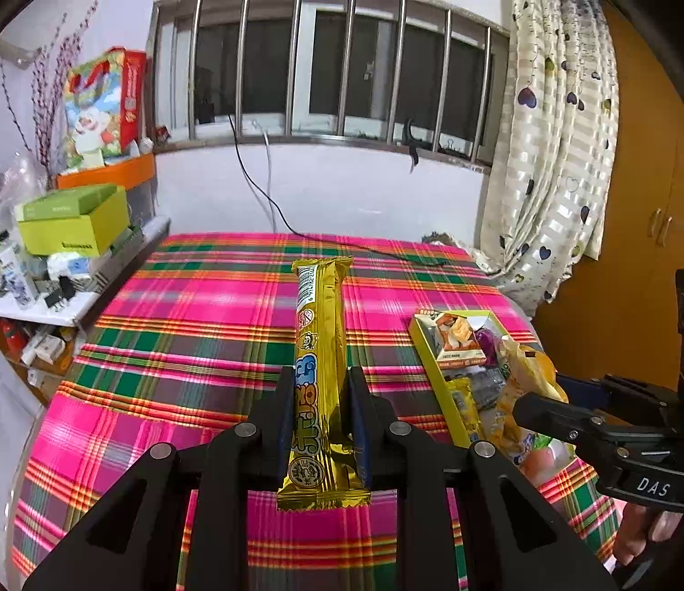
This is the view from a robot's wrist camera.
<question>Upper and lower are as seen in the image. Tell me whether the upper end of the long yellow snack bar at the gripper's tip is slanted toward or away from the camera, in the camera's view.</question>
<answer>away from the camera</answer>
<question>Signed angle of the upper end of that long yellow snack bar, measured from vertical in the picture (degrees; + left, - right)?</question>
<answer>1</answer>
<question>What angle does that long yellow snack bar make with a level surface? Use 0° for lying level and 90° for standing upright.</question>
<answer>17 degrees</answer>
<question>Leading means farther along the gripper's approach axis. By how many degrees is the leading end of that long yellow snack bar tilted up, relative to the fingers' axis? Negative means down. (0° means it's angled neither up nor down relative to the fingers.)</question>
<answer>40</answer>
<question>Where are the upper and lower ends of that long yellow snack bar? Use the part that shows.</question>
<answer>[318, 257] and [322, 510]</answer>
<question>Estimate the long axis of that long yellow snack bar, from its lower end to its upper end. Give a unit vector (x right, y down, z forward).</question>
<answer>(-0.06, -0.81, 0.59)</answer>
